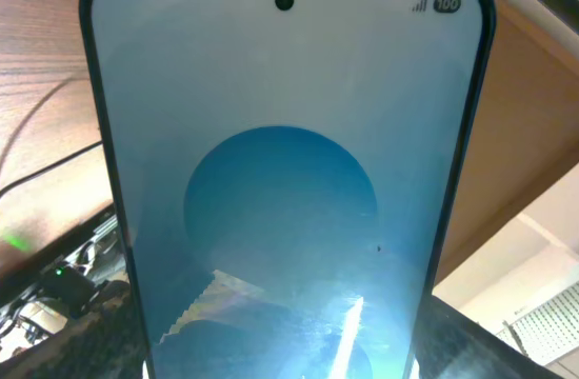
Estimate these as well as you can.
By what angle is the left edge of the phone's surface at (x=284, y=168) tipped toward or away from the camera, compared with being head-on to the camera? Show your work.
Normal (right, down, forward): x=-0.04, y=0.37, z=-0.93
Result: Away by 3 degrees.

